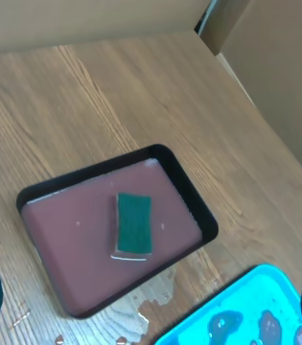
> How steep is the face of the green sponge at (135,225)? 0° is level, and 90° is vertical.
6°
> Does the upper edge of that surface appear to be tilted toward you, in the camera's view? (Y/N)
N
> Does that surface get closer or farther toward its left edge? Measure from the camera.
Closer
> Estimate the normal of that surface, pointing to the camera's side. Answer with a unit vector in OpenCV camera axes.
x=0.30, y=-0.46, z=-0.84
